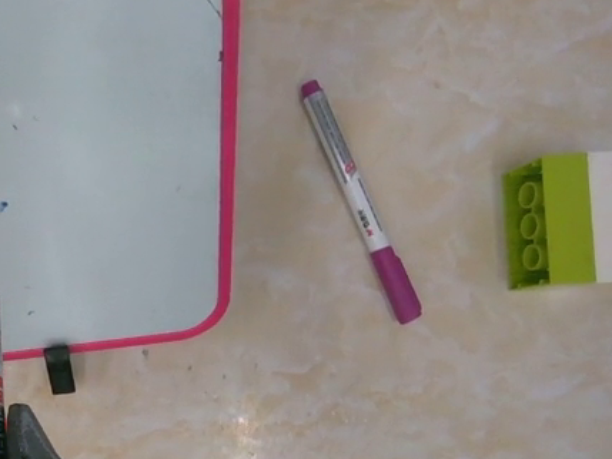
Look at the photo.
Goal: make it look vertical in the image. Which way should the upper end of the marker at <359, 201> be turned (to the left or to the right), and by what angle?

Turn it 24° to the right.

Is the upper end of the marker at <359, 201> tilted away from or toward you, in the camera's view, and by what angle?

4° away from me.

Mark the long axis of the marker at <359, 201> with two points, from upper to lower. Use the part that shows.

<306, 83> and <413, 321>

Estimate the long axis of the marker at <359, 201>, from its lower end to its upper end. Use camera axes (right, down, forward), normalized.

[-0.39, -0.92, 0.07]

